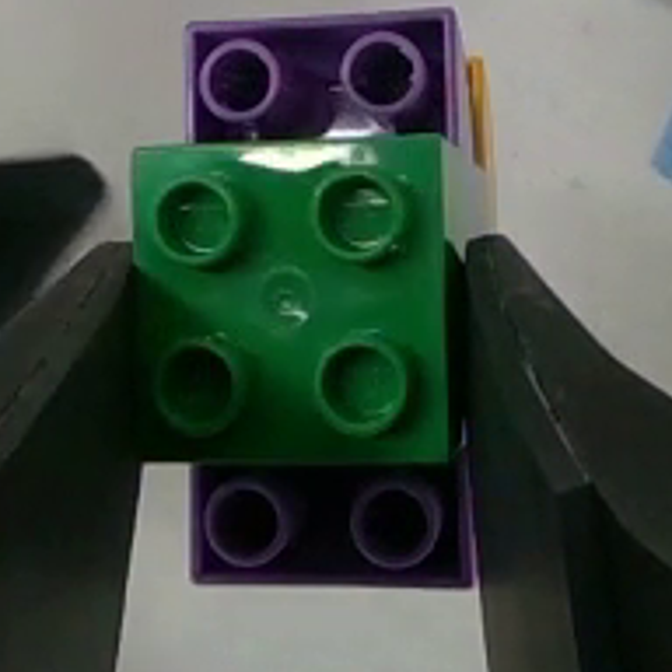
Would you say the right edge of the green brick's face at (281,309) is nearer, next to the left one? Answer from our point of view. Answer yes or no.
yes
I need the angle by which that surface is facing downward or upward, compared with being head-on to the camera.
downward by 7 degrees
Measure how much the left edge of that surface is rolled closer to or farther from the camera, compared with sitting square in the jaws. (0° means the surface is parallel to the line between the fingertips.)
farther from the camera by 5 degrees
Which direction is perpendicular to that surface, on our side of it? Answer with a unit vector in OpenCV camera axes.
[-0.12, 0.14, -0.98]
